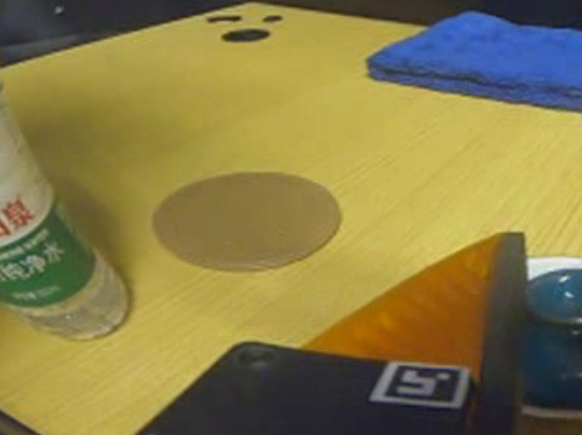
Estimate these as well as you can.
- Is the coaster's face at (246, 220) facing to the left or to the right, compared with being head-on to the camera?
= Left.
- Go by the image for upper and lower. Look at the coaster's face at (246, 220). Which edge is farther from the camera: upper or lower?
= The upper edge.
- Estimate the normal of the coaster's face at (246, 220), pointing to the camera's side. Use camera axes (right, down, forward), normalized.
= (-0.17, -0.79, -0.59)
